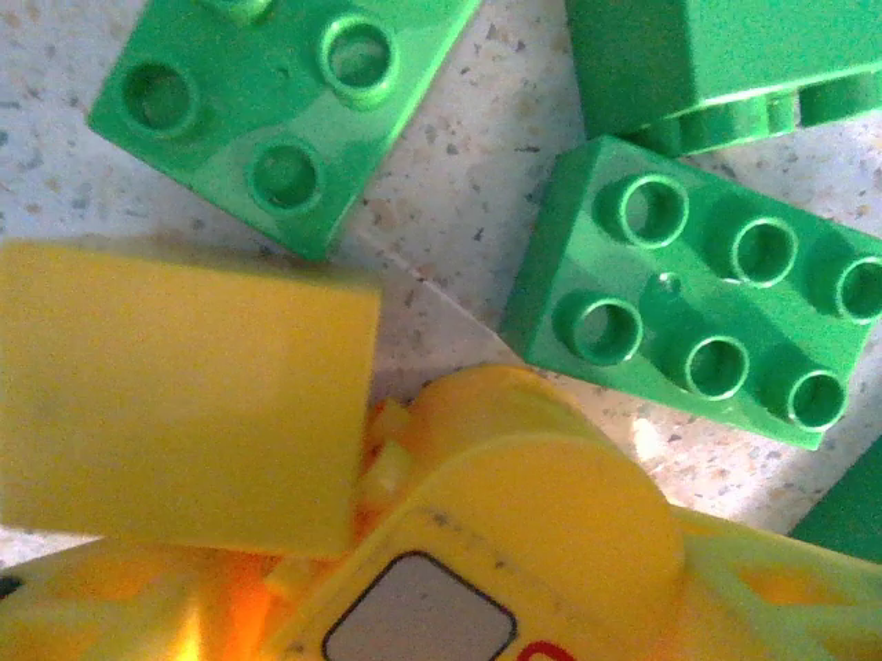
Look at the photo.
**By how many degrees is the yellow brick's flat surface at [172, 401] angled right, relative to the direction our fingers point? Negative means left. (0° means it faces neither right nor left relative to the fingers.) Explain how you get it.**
Normal (right, down, forward): [0.13, 0.17, -0.98]
Fingers: [0.02, -0.46, 0.89]
Result: 9

